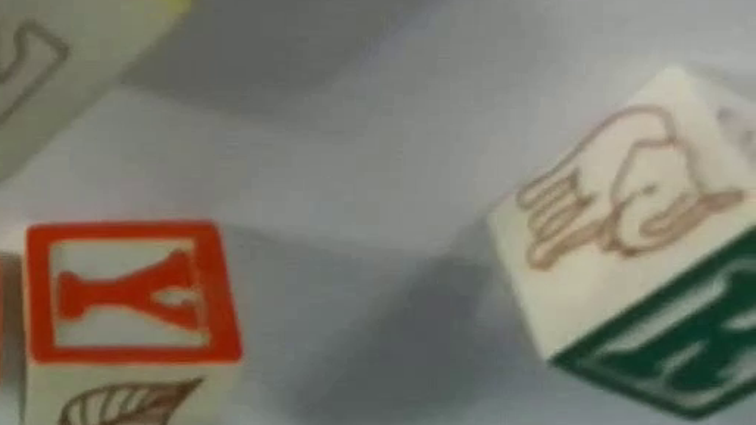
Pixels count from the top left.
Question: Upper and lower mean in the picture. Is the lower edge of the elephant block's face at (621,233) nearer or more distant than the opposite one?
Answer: Nearer

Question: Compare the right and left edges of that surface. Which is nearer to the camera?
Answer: Right

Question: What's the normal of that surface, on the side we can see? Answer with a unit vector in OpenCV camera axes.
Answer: (-0.72, -0.38, -0.58)

